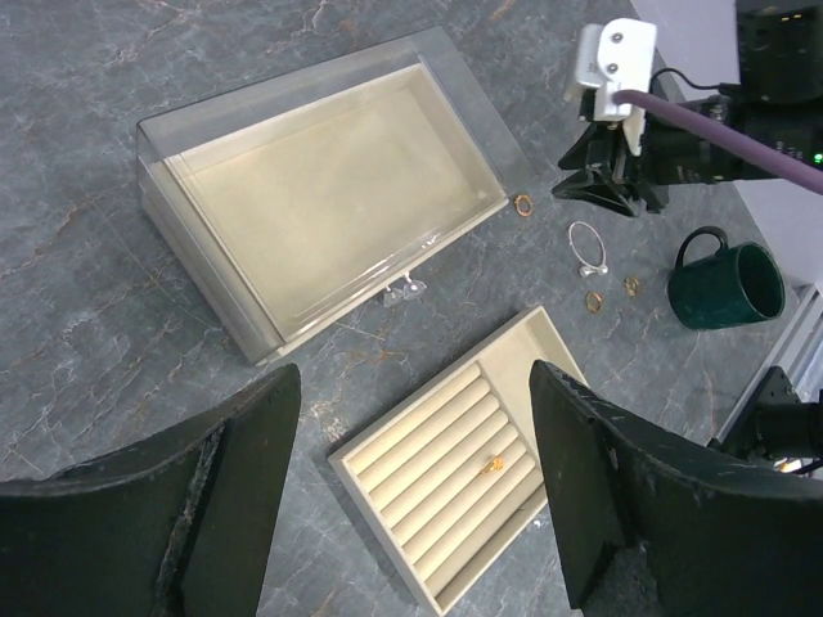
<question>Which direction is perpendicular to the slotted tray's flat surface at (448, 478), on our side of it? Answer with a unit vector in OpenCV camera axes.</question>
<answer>[0.45, -0.24, -0.86]</answer>
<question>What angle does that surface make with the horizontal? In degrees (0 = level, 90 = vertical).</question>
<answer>1 degree</answer>
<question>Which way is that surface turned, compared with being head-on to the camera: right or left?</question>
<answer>right</answer>
